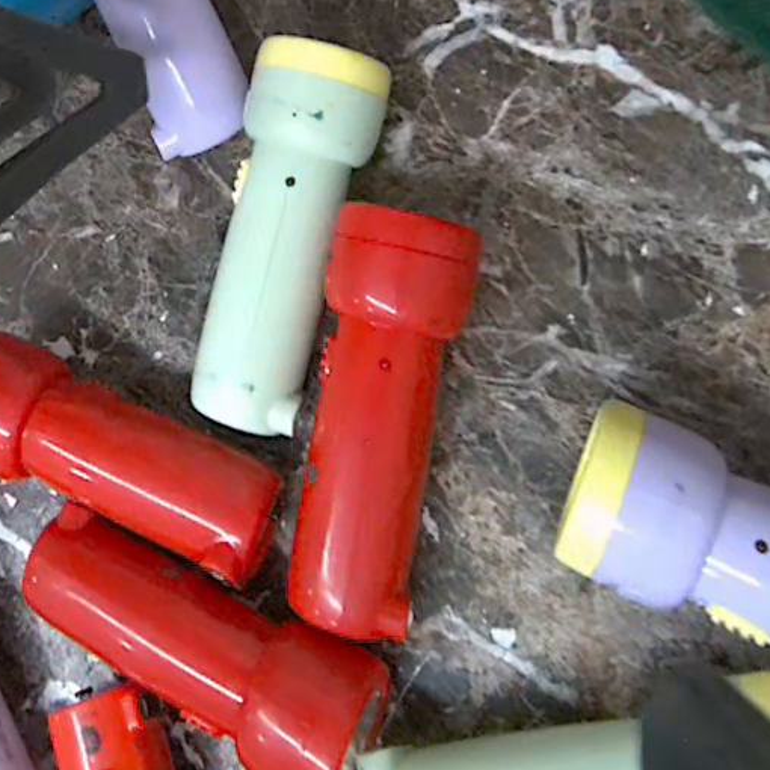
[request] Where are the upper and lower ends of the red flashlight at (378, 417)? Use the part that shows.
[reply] (417, 214) and (336, 635)
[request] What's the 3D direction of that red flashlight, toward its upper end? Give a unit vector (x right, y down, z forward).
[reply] (0.22, -0.97, -0.11)
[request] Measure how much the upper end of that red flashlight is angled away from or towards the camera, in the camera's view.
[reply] towards the camera by 8 degrees
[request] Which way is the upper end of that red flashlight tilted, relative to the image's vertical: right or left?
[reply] right
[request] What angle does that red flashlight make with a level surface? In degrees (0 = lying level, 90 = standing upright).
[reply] 4 degrees
